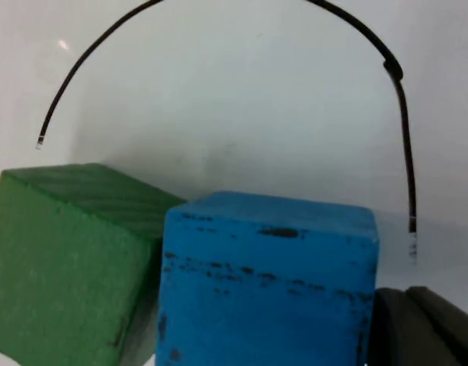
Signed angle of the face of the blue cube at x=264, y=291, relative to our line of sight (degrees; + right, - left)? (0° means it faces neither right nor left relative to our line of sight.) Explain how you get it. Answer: Normal (right, down, forward): [-0.28, 0.01, -0.96]
Result: -13
